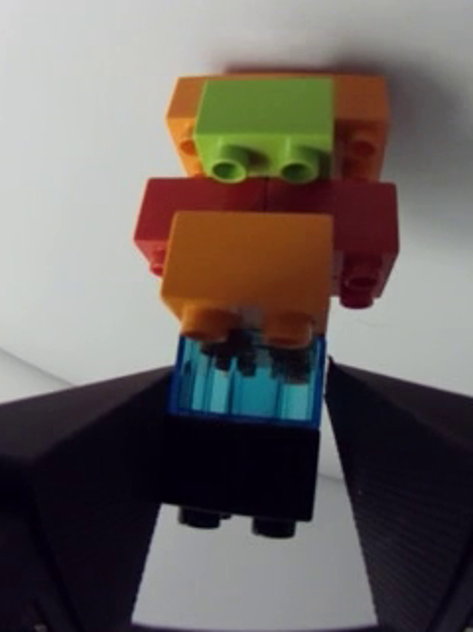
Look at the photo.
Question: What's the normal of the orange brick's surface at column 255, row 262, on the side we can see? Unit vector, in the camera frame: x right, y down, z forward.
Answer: (-0.11, -0.26, -0.96)

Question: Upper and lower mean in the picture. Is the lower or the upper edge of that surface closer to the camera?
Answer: Lower.

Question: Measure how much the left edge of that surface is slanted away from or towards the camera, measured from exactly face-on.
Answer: Away by 4 deg.

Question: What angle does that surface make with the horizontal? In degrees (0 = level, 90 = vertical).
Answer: 77 deg.

